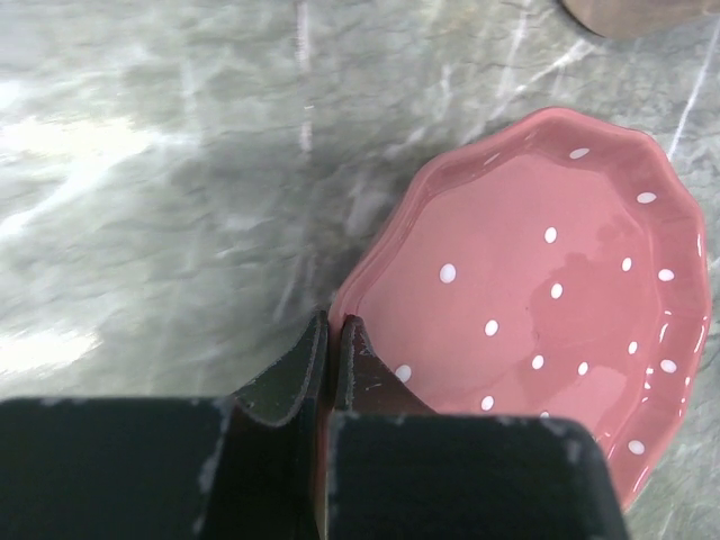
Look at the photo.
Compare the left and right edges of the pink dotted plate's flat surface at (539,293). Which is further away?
Right.
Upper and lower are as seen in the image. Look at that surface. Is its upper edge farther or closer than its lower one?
Closer.
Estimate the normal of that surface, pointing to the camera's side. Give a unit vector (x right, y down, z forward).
x=0.38, y=0.14, z=-0.92
